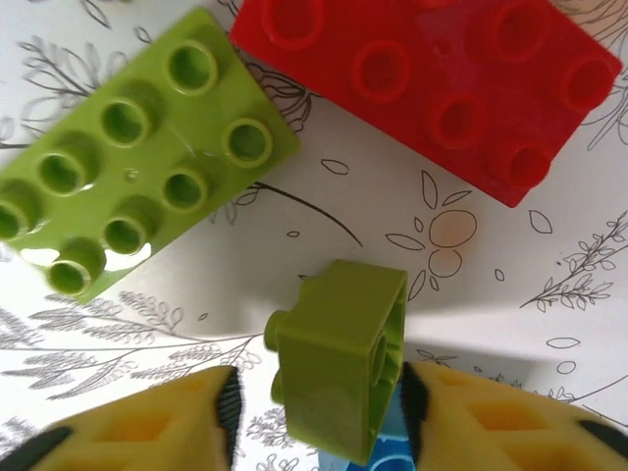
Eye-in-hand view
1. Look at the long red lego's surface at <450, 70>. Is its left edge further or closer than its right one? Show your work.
Normal (right, down, forward): [0.07, 0.40, -0.92]
Result: closer
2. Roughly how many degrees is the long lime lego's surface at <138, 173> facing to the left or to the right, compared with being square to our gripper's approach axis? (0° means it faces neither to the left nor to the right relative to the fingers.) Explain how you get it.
Normal (right, down, forward): [0.07, 0.40, -0.91]
Fingers: [0.00, -0.42, 0.91]
Result: right by 4 deg
